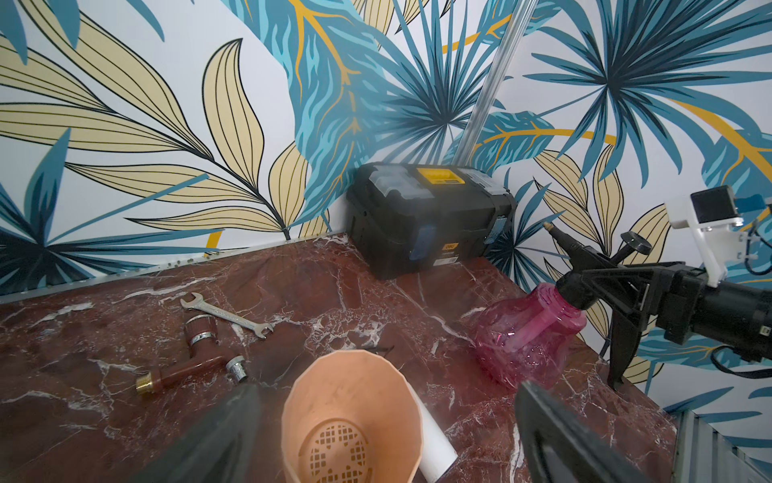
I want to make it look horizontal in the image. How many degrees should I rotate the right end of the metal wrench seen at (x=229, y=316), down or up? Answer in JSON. {"turn": "up", "degrees": 23}
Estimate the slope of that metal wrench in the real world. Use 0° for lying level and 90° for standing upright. 1 degree
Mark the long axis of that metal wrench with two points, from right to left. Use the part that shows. (x=271, y=334) and (x=182, y=296)
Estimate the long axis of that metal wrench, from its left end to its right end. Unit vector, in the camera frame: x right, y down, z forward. x=0.93, y=0.37, z=0.00
